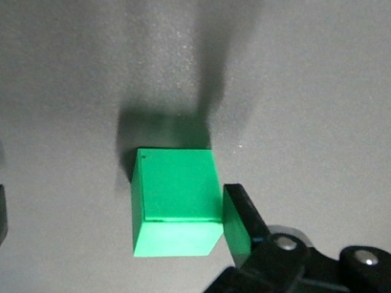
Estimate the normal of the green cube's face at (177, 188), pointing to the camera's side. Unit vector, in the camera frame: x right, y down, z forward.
x=0.22, y=-0.56, z=-0.80
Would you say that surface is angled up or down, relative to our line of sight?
up
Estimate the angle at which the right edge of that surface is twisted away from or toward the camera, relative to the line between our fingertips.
7 deg away
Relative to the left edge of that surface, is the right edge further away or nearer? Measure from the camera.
further away
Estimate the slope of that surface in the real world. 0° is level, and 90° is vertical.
89 deg
